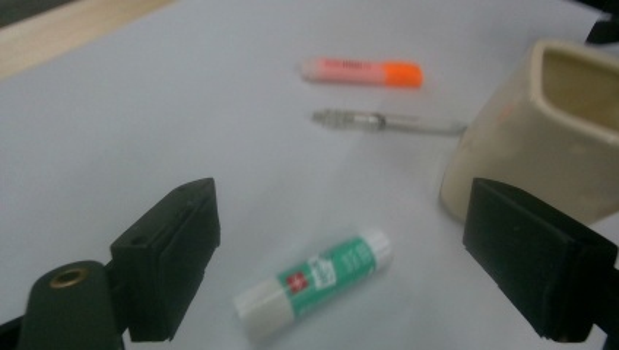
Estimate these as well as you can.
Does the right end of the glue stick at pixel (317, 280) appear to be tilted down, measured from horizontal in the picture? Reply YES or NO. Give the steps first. Ends: right (389, 240); left (241, 322)
Result: NO
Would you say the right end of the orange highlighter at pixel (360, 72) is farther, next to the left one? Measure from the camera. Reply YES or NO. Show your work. Ends: right (423, 76); left (301, 68)
Axis, left to right (right, down, forward): (0.99, 0.00, 0.17)
Result: YES
